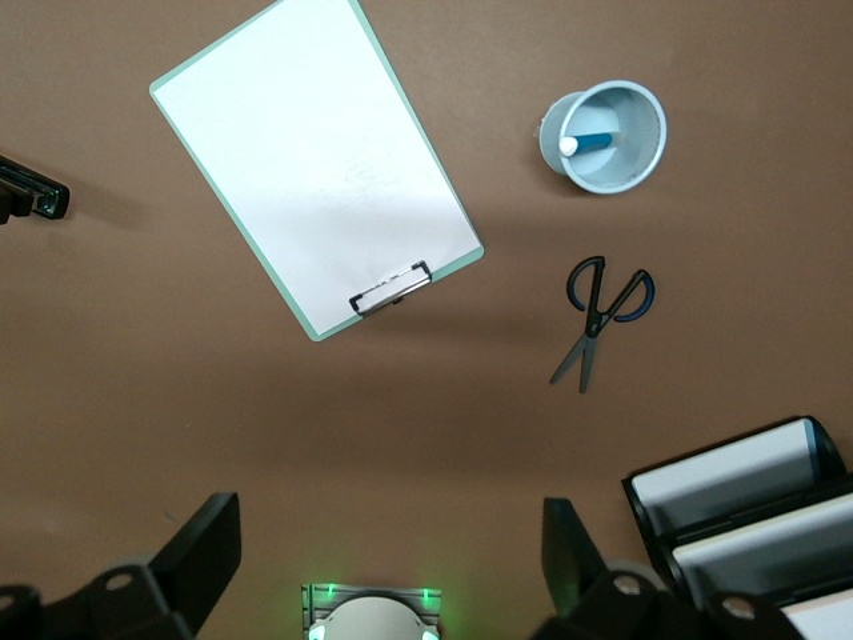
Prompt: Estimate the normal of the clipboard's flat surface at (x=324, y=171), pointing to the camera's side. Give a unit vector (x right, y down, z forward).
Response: (-0.02, 0.33, -0.95)

